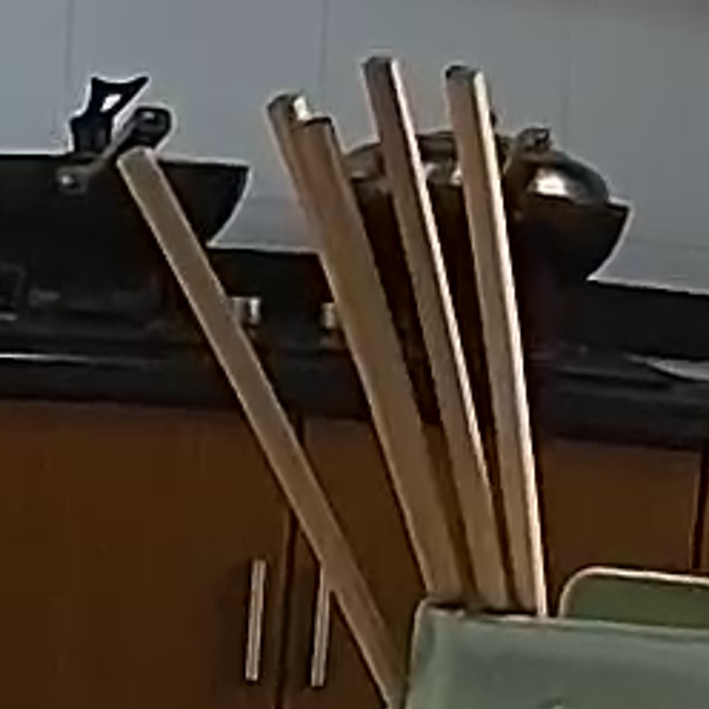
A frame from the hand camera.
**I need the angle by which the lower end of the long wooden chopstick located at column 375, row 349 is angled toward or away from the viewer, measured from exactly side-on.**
25° away from the viewer.

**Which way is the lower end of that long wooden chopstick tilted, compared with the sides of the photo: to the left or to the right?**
To the right.

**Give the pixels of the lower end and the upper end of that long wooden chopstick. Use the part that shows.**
column 454, row 608 and column 289, row 94

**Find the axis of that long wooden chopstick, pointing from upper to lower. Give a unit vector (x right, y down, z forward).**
[0.27, 0.87, 0.41]

